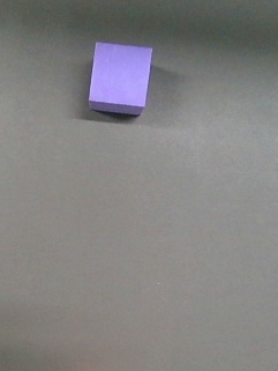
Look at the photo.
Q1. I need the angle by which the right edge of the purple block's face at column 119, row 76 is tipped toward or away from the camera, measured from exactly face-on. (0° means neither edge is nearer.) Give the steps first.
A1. Normal (right, down, forward): [0.08, 0.06, -0.99]
Result: away from the camera by 2°

